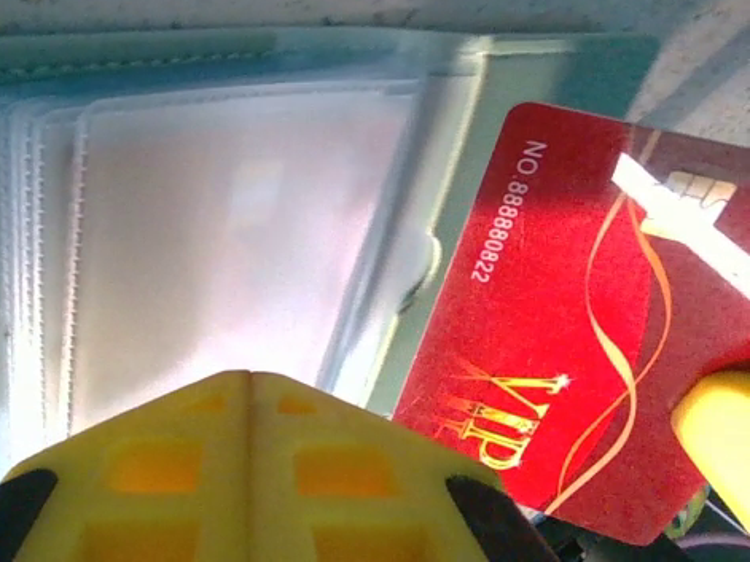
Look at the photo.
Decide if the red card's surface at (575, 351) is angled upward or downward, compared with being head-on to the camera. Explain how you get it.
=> Normal (right, down, forward): [-0.11, 0.46, -0.88]
Result: Downward
